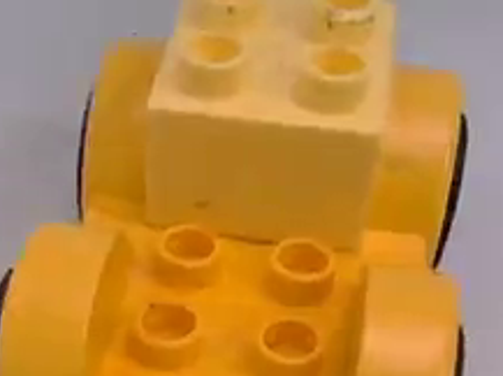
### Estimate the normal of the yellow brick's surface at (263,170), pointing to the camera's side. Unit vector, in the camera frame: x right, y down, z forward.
[-0.10, 0.49, -0.86]

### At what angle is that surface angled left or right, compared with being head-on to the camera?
6° left.

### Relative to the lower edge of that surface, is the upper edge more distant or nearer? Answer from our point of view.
Nearer.

